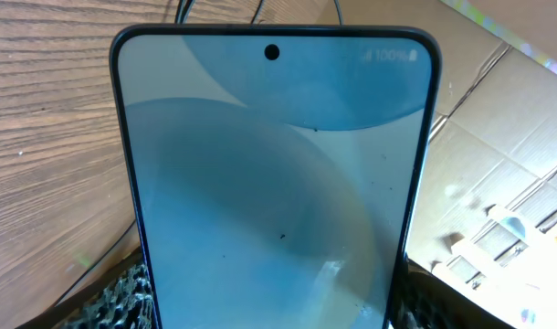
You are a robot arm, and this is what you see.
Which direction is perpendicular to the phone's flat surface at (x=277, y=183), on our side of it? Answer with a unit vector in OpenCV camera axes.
x=-0.04, y=0.35, z=-0.94
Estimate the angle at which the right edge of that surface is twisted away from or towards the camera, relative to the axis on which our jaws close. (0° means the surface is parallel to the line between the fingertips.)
towards the camera by 2 degrees
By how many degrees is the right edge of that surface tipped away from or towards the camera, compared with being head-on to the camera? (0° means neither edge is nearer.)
towards the camera by 3 degrees
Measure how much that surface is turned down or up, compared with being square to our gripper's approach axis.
up by 6 degrees
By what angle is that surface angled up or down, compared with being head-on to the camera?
down by 24 degrees
